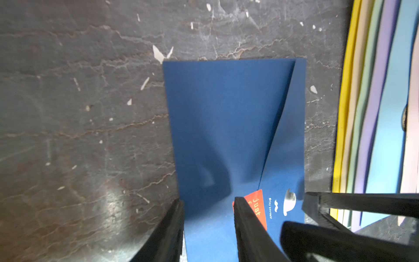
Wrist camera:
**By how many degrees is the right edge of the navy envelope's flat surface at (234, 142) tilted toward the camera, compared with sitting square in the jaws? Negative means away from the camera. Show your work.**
Normal (right, down, forward): (0.31, 0.13, -0.94)
Line between the fingertips: (1.00, 0.00, 0.00)
Result: -18

